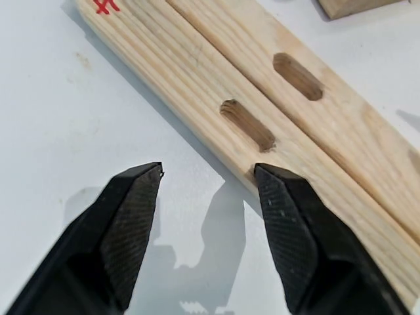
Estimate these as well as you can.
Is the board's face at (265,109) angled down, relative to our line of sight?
No
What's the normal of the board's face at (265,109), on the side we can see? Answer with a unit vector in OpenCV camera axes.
(0.01, -0.16, -0.99)
